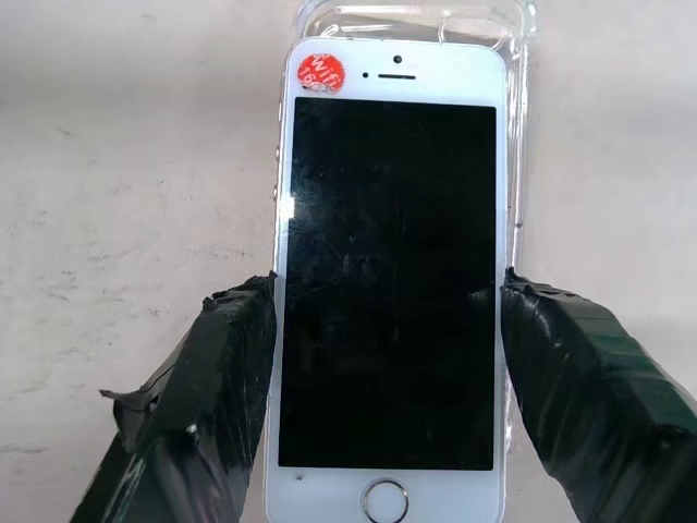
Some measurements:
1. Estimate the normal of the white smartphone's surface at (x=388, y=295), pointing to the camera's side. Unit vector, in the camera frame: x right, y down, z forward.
[0.00, -0.09, -1.00]
